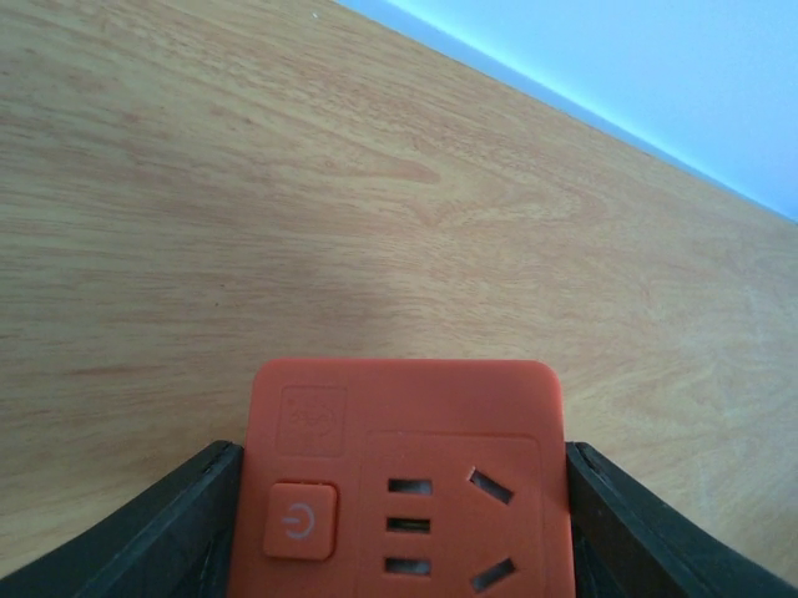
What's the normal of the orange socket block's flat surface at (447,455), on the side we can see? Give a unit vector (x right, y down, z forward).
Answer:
x=-0.11, y=-0.36, z=-0.93
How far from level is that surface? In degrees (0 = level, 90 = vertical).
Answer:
45 degrees.
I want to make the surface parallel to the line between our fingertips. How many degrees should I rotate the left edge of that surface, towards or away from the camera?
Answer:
Turn it towards the camera by 6 degrees.
